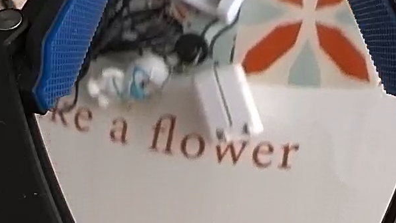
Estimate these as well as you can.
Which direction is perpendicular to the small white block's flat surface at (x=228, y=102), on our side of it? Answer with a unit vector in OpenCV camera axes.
x=-0.13, y=-0.08, z=-0.99
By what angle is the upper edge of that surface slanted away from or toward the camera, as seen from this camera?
Away by 6°
